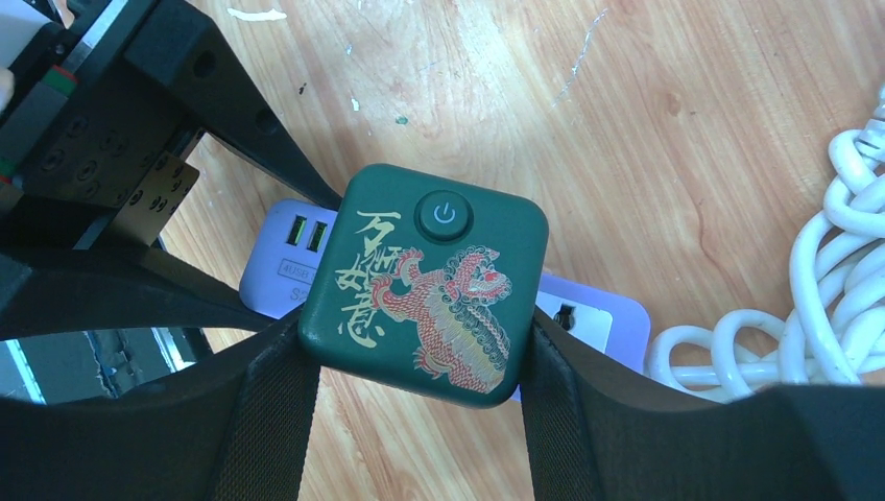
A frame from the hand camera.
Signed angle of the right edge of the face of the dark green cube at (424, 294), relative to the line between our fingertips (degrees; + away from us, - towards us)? 1
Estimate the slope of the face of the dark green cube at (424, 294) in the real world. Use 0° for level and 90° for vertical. 23°.
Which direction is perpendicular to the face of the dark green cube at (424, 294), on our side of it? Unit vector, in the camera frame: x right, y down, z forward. x=0.02, y=-0.21, z=-0.98
